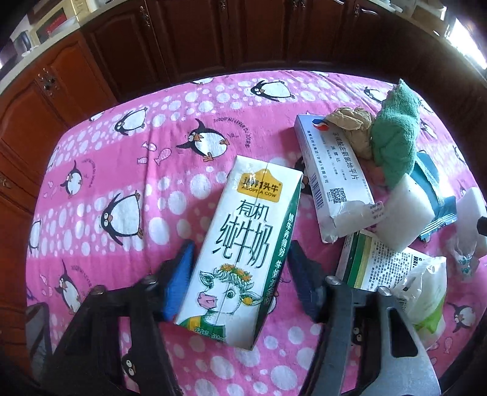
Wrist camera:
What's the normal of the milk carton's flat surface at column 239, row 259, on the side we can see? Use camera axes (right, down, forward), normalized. [-0.02, -0.40, -0.92]
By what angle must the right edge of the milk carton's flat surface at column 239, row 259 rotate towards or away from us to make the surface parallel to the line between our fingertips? turn it 2 degrees away from us
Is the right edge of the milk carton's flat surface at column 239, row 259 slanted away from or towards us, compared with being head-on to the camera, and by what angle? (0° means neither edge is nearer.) 2 degrees towards
